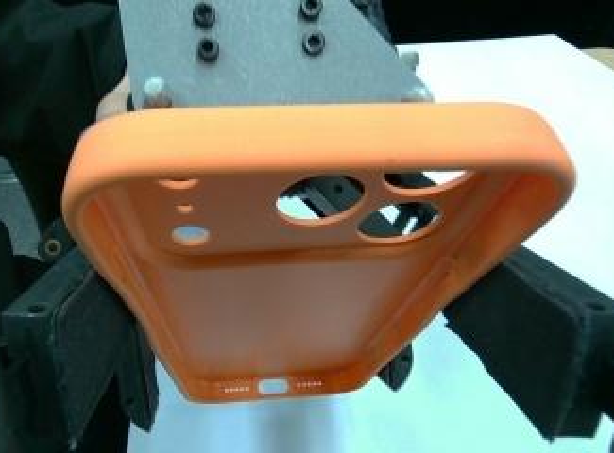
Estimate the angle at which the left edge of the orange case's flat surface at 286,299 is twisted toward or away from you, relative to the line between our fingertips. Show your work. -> Normal (right, down, forward): x=0.13, y=0.82, z=-0.56
Line between the fingertips: x=0.99, y=0.01, z=0.13
Result: 4° toward me
